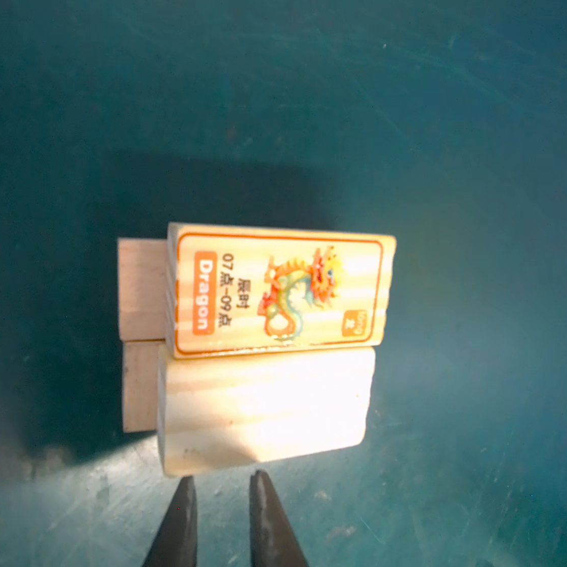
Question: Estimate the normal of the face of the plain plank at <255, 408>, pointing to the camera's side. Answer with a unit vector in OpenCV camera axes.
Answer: (0.45, 0.16, -0.88)

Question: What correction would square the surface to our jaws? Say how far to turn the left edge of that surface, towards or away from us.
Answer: turn it 16° away from us

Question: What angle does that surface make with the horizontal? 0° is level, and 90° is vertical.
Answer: 1°

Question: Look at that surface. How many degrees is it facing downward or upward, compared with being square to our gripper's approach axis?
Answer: 15° upward

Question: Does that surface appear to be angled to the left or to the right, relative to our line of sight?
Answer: to the right

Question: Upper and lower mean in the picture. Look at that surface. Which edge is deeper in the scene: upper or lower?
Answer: the lower edge

